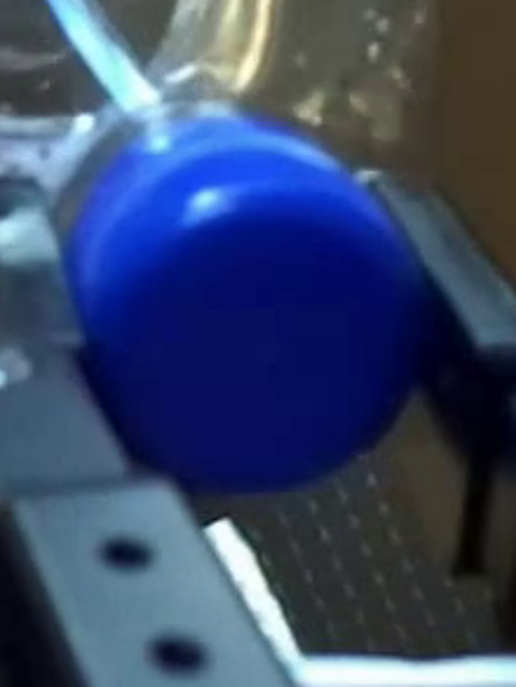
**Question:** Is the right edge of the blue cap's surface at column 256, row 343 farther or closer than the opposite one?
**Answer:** Farther.

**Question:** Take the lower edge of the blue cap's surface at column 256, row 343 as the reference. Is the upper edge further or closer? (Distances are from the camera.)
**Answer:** Closer.

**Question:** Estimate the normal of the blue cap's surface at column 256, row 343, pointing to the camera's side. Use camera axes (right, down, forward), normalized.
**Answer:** x=0.20, y=0.31, z=-0.93

